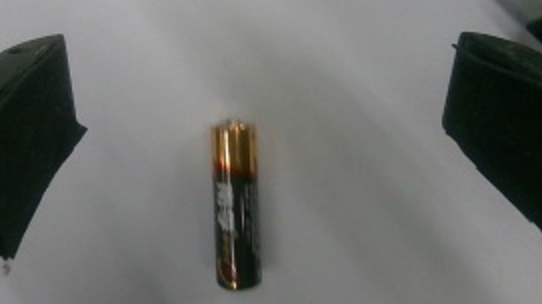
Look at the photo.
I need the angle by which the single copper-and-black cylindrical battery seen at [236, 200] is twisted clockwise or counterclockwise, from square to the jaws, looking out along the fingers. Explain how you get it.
Ends: upper [234, 120]; lower [239, 289]
Axis, lower to upper (right, down, forward): x=-0.03, y=-0.99, z=-0.13
Fingers: x=-0.09, y=-0.49, z=0.87
Result: Counterclockwise by 2 deg
